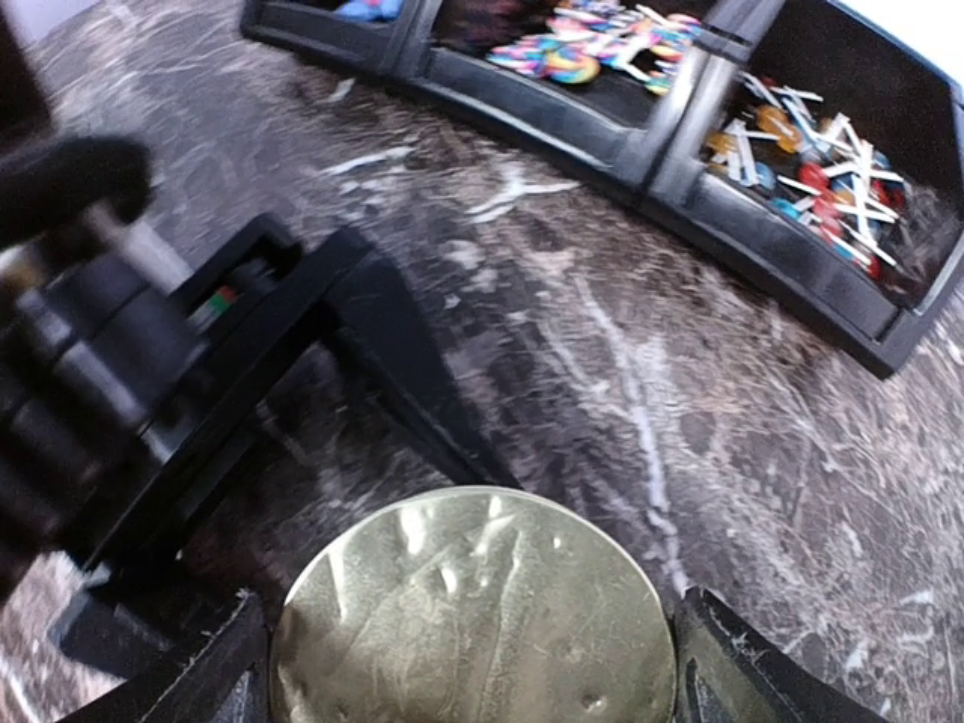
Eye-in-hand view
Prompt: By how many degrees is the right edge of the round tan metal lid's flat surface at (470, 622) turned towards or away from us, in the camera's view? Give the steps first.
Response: Normal (right, down, forward): (-0.01, -0.41, -0.91)
Result: 2° towards.

